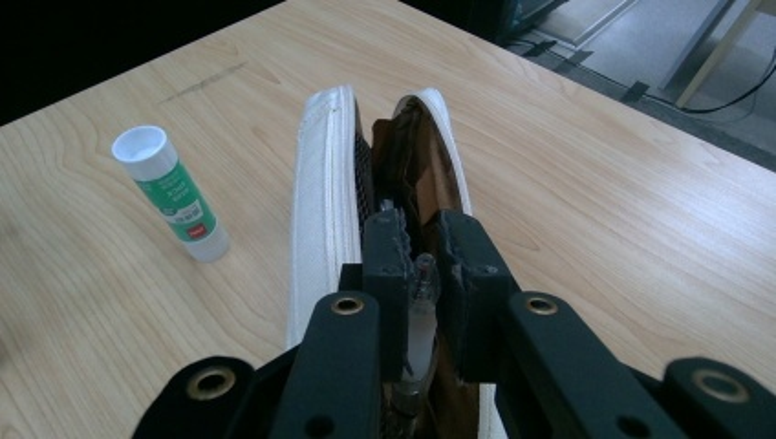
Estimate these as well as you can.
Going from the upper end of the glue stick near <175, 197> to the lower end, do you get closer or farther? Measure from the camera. farther
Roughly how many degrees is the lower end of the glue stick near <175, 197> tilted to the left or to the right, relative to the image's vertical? 36° right
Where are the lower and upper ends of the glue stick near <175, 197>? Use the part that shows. <219, 257> and <127, 129>
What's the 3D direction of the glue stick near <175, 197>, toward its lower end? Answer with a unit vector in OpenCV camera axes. (0.04, 0.60, 0.80)
